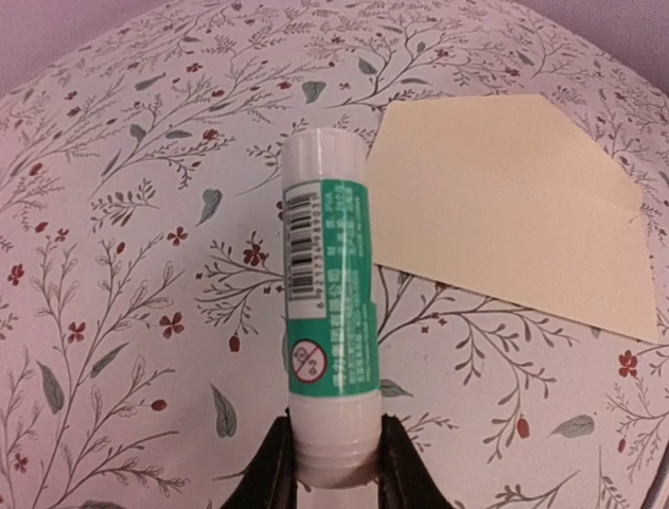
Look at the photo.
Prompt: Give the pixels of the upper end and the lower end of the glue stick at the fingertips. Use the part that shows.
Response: [319, 128] and [341, 487]

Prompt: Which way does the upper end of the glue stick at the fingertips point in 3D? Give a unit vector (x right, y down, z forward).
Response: (-0.06, -0.98, 0.16)

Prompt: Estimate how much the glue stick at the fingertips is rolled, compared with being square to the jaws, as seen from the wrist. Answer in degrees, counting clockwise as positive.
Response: -4

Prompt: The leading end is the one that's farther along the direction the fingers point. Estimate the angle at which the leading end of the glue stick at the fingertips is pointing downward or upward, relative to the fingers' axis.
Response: 54° upward

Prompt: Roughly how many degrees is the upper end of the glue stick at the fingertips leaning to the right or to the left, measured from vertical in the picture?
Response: 4° to the left

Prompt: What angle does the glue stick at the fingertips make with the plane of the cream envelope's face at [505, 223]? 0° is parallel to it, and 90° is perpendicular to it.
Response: 21°

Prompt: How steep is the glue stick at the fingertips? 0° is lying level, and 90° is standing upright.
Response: 20°

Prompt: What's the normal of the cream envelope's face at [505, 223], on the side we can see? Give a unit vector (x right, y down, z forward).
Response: (0.02, -0.50, -0.86)

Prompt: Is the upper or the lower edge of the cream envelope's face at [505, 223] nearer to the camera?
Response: the lower edge

